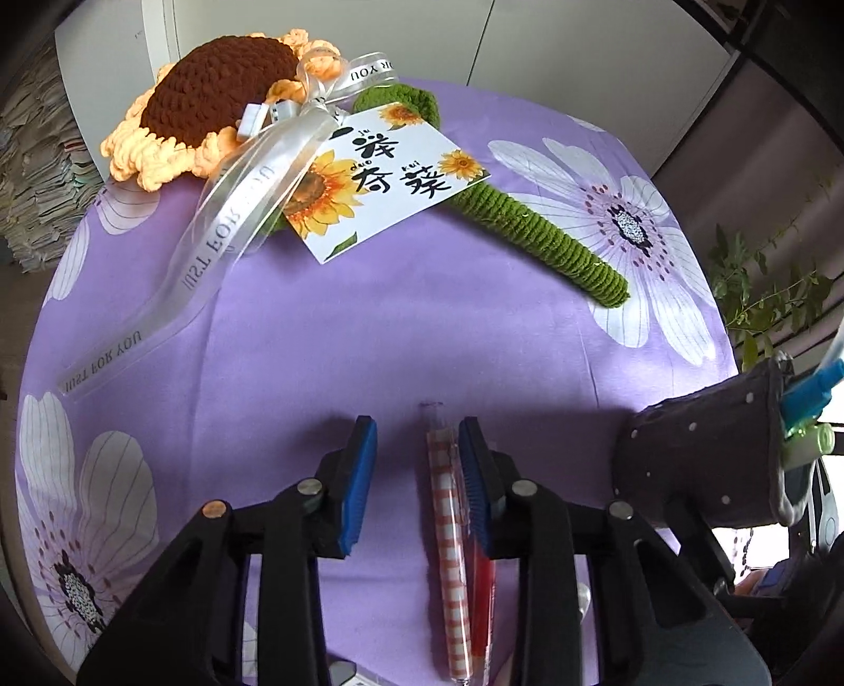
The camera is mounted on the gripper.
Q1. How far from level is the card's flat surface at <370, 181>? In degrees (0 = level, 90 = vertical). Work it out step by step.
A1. Normal (right, down, forward): (0.21, -0.28, -0.94)
Up: (0.17, -0.39, -0.90)
Result: 7°

